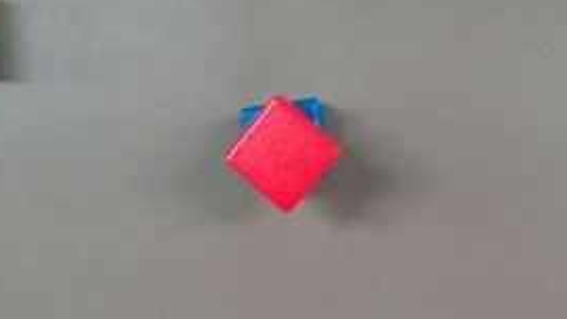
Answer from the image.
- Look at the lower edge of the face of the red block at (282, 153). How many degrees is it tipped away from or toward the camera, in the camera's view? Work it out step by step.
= Normal (right, down, forward): (-0.11, 0.09, -0.99)
Result: Away by 5 deg
